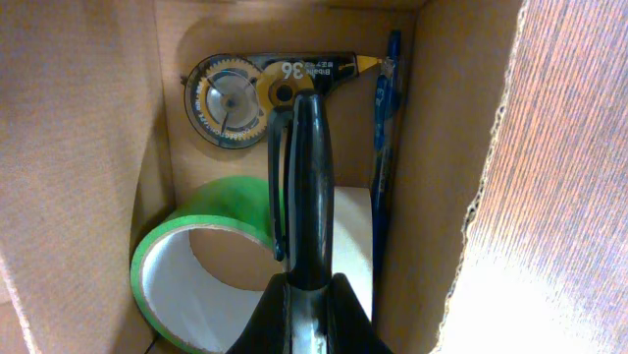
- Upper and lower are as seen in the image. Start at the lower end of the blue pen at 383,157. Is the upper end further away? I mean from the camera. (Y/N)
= N
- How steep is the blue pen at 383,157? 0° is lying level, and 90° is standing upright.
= 3°
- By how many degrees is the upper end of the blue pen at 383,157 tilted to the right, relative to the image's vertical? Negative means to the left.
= 3
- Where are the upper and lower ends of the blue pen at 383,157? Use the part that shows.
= 390,31 and 376,278
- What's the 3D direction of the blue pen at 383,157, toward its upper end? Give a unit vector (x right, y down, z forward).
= x=-0.01, y=-0.96, z=-0.29
